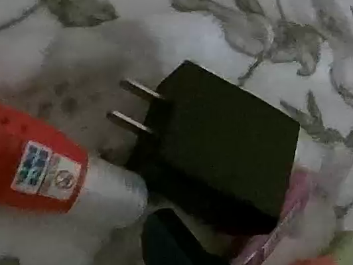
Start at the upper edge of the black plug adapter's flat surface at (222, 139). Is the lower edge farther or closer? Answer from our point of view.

closer

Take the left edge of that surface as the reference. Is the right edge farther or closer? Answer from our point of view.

farther

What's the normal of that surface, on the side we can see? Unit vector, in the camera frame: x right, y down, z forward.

(0.43, -0.23, -0.87)

